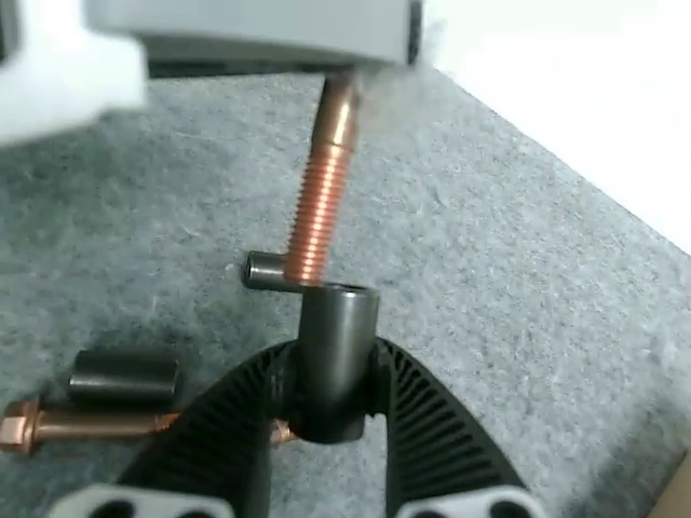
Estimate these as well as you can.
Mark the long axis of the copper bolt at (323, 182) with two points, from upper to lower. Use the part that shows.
(347, 73) and (301, 284)
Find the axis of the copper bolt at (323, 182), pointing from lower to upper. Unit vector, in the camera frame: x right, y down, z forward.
[0.22, -0.97, -0.12]
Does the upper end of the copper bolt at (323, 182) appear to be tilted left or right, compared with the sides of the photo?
right
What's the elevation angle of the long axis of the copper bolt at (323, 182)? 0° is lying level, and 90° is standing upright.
48 degrees
